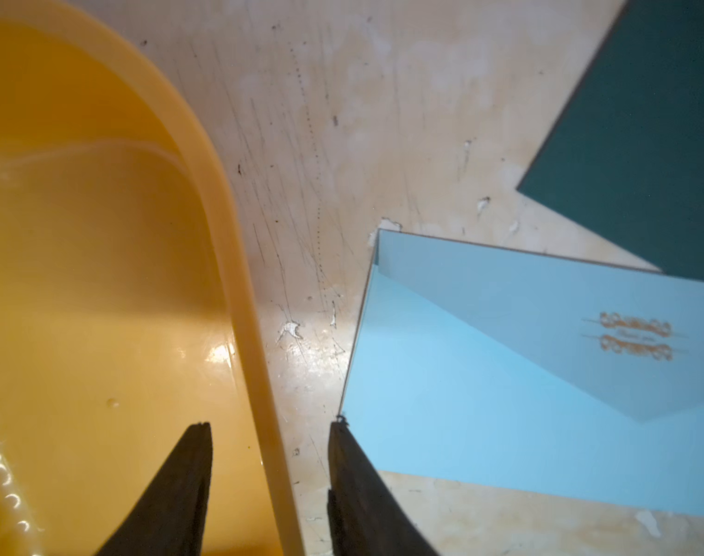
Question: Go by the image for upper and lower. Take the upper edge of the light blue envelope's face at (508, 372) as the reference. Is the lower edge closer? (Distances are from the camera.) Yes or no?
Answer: No

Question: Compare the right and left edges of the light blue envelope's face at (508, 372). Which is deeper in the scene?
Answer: The right edge

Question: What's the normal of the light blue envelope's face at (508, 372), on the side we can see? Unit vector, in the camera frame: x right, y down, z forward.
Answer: (0.25, 0.28, -0.93)

